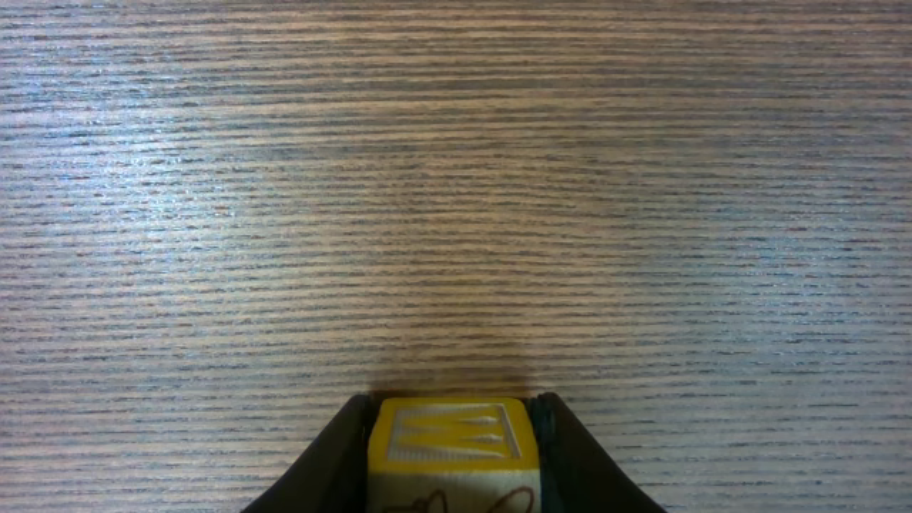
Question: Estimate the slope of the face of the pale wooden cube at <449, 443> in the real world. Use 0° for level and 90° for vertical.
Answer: 89 degrees.

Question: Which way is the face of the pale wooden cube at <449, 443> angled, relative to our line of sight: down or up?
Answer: Up.

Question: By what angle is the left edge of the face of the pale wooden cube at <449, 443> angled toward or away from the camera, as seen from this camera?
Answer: Away from the camera by 2 degrees.

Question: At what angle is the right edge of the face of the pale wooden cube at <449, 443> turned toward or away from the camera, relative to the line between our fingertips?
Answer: Toward the camera by 1 degree.

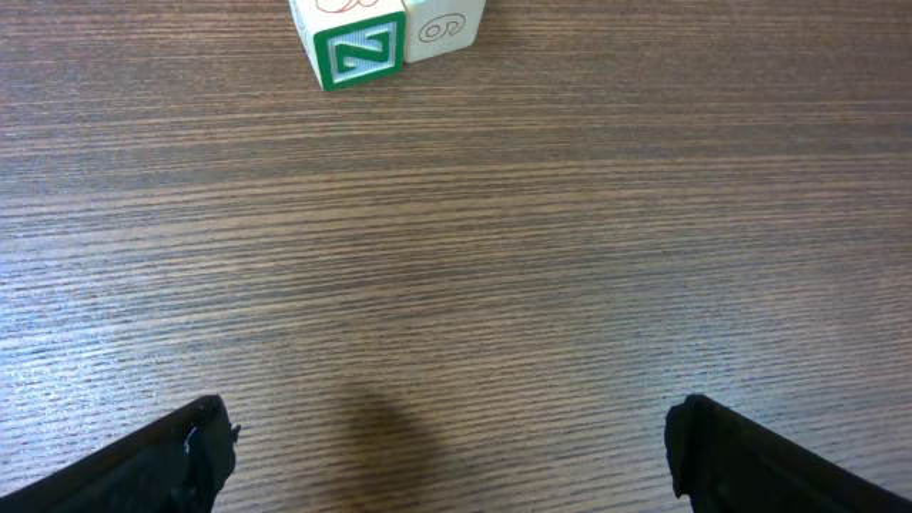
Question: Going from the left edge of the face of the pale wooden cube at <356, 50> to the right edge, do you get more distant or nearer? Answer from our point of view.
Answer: More distant.

